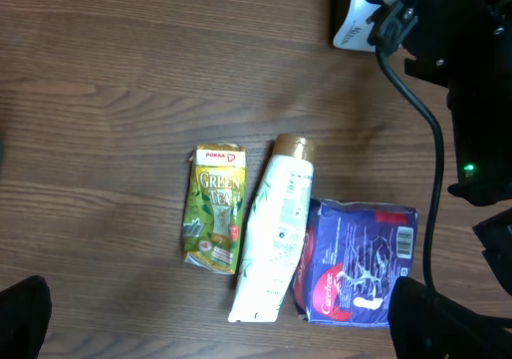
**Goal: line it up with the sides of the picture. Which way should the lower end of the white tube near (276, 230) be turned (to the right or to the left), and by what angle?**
turn it 12 degrees to the right

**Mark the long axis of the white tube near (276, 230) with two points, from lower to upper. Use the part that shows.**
(255, 329) and (295, 136)

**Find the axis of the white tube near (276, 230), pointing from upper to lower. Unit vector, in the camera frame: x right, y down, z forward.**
[-0.21, 0.97, -0.11]

